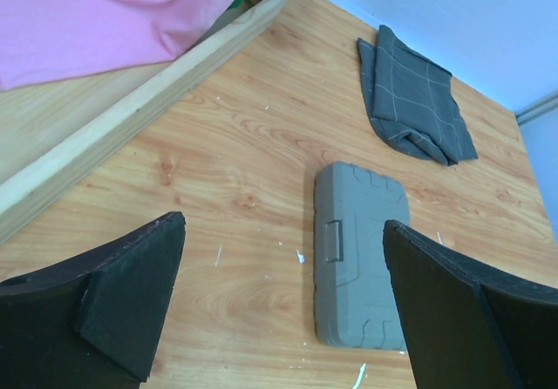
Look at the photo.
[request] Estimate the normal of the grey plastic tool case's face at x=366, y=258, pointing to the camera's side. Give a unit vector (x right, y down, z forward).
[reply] x=0.48, y=-0.35, z=-0.80
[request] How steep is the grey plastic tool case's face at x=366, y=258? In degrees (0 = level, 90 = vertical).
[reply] 0°
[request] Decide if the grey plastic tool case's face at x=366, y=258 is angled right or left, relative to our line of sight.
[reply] Right
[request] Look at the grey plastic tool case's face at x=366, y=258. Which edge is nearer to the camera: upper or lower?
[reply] Lower
